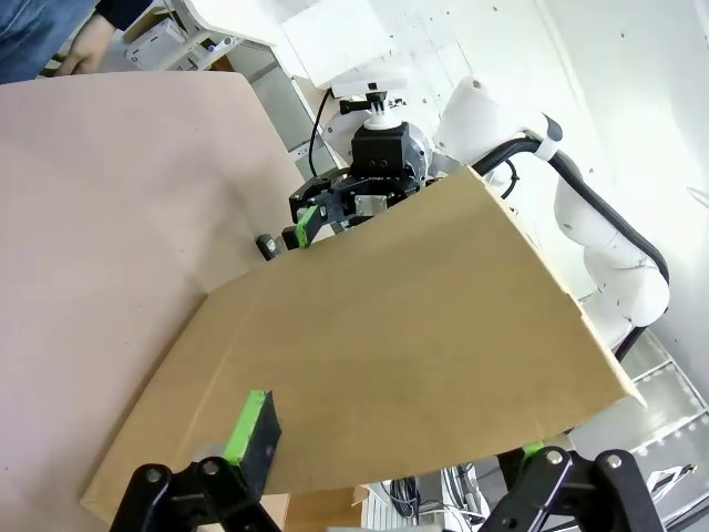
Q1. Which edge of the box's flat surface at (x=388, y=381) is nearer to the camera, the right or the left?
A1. the right edge

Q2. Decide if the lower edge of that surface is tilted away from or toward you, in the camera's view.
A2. toward me

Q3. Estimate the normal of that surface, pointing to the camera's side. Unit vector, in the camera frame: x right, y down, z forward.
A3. [-0.48, -0.81, -0.33]

